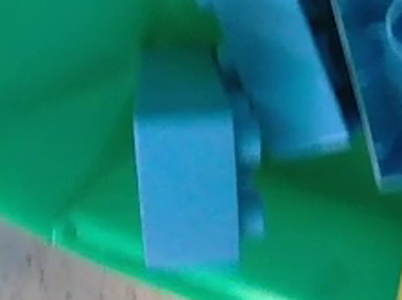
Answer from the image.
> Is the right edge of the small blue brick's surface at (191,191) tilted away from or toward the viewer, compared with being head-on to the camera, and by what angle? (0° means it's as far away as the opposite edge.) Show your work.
Normal (right, down, forward): x=0.00, y=0.26, z=-0.97
Result: Toward the viewer by 1°.
